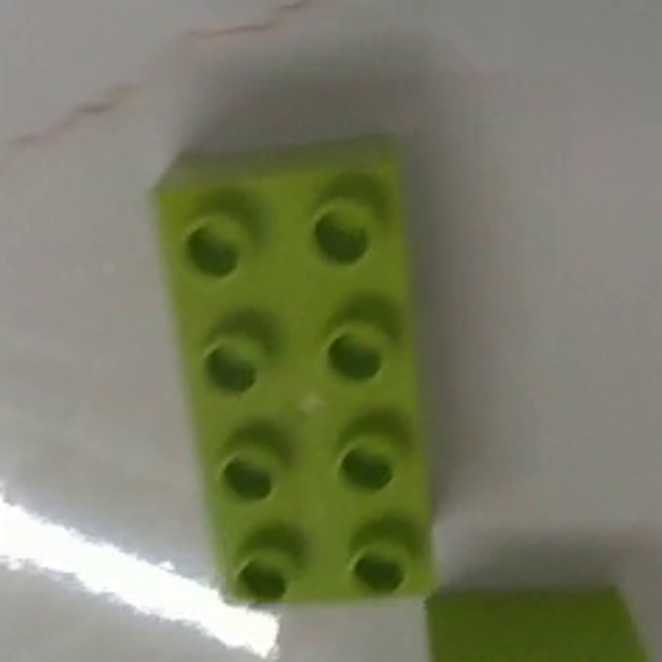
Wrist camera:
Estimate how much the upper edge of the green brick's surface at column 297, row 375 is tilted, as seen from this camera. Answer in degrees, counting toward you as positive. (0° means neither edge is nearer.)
21
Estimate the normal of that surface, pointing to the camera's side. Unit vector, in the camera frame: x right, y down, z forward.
x=0.03, y=0.31, z=-0.95
